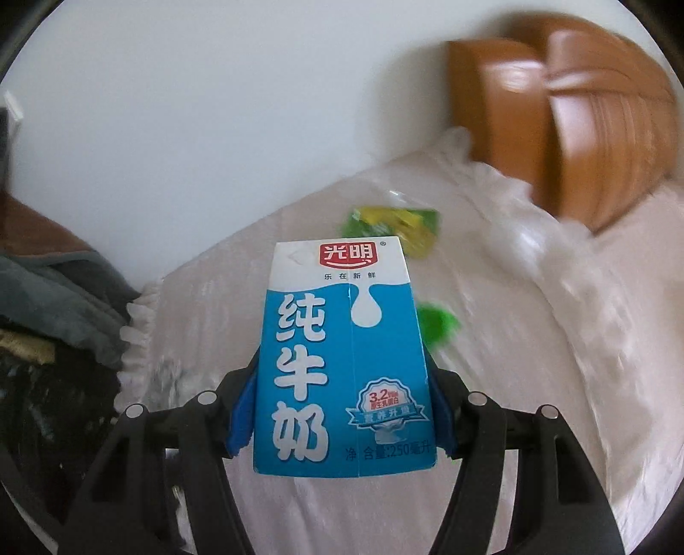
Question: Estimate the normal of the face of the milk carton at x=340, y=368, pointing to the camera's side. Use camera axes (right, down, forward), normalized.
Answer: [-0.04, -0.61, -0.79]

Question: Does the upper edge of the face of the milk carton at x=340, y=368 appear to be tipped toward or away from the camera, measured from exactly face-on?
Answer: Away.

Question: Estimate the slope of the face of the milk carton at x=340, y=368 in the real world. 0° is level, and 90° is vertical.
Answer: 17°.

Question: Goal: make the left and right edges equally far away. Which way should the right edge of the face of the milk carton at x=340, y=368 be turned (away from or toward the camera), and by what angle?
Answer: Turn it 3° away from the camera.

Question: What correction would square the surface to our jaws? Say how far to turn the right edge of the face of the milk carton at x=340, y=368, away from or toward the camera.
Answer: Turn it 3° away from the camera.

